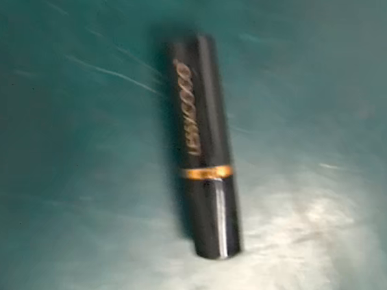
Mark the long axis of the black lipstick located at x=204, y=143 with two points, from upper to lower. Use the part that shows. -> x=190, y=35 and x=219, y=259
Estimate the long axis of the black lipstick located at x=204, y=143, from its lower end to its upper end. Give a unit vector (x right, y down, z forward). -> (-0.12, -0.98, -0.13)
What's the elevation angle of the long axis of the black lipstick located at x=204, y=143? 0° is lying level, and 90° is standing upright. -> 1°
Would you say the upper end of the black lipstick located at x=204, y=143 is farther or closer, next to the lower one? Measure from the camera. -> closer
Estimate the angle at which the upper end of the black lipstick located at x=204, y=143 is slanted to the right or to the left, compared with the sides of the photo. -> 7° to the left
